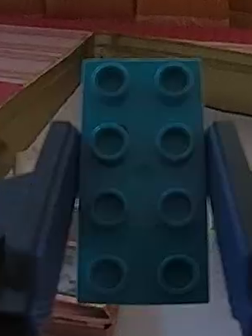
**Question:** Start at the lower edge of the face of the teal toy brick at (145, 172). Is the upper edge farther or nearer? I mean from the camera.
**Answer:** farther

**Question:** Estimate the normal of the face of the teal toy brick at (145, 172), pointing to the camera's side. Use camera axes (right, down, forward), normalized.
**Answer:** [-0.01, -0.21, -0.98]

